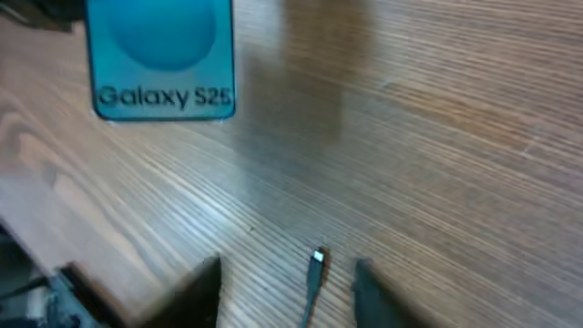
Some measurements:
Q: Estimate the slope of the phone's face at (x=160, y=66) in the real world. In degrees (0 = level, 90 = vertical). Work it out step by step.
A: Normal (right, down, forward): x=0.31, y=0.09, z=-0.95
Up: x=-0.48, y=0.07, z=-0.88
Result: 46 deg
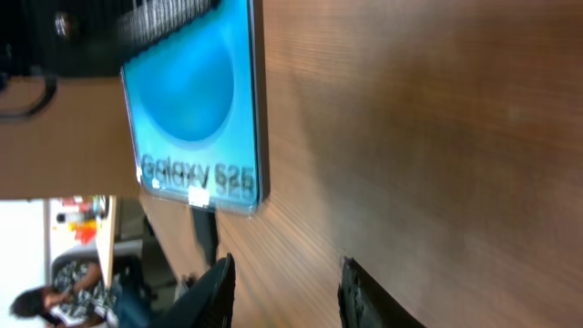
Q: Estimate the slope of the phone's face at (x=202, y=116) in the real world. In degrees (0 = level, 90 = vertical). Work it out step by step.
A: Normal (right, down, forward): x=-0.45, y=0.25, z=-0.86
Up: x=-0.77, y=0.00, z=-0.63
Result: 27 deg
